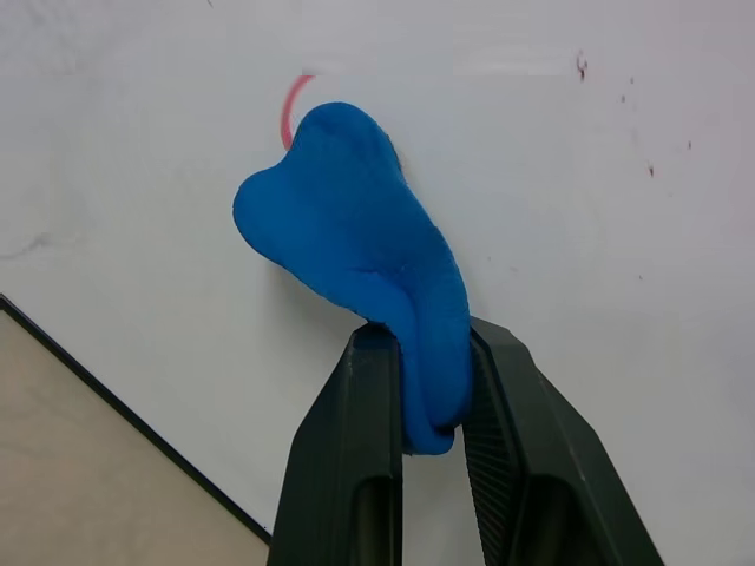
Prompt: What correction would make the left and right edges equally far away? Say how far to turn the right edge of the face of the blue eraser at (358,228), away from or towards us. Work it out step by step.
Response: Normal (right, down, forward): x=-0.23, y=0.01, z=-0.97
Result: turn it away from us by 16 deg

